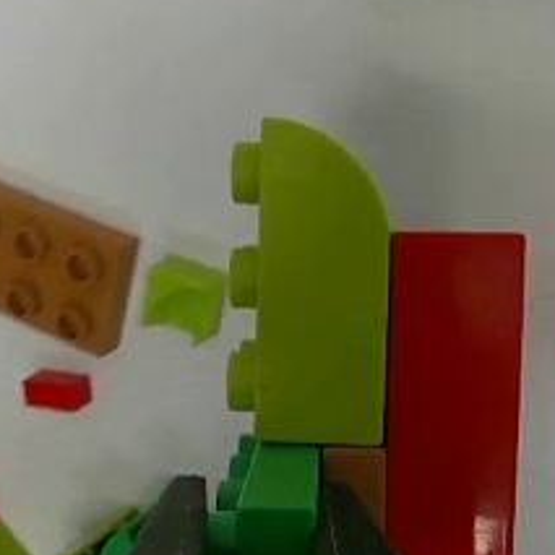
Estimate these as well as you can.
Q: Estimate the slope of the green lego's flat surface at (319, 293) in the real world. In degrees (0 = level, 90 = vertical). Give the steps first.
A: Normal (right, down, forward): [-0.06, 0.02, -1.00]
Up: [-0.41, 0.23, -0.88]
Result: 25°.
